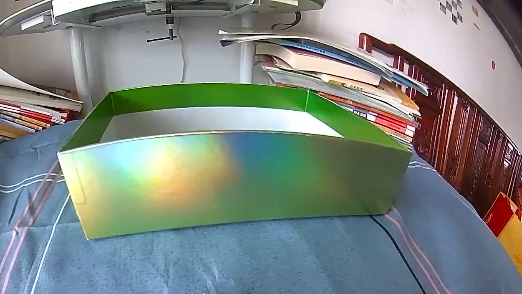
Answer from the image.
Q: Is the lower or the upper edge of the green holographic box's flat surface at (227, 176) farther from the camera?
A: The lower edge
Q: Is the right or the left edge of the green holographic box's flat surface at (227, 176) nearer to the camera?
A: The left edge
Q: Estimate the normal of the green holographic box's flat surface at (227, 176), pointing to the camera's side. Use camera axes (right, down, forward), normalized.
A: [0.33, 0.40, -0.85]
